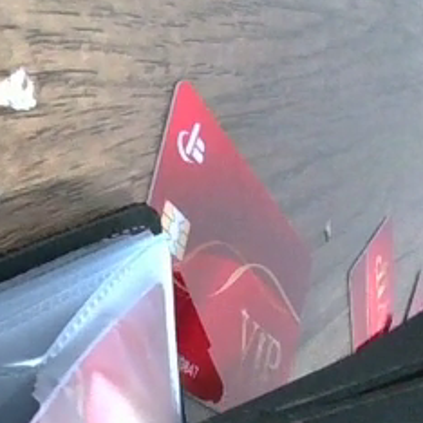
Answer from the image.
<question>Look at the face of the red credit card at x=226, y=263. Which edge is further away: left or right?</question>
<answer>Right</answer>
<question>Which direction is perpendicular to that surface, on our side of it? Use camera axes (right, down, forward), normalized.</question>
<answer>(0.90, -0.02, -0.43)</answer>
